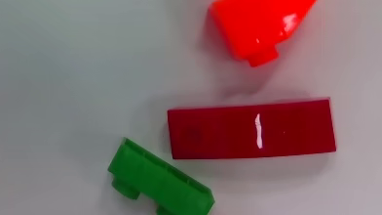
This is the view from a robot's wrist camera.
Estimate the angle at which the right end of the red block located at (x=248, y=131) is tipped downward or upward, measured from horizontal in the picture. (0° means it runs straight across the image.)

3 deg up

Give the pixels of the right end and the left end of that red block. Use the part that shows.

(x=333, y=126) and (x=169, y=136)

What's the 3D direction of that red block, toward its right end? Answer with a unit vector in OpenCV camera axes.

(1.00, -0.09, -0.02)

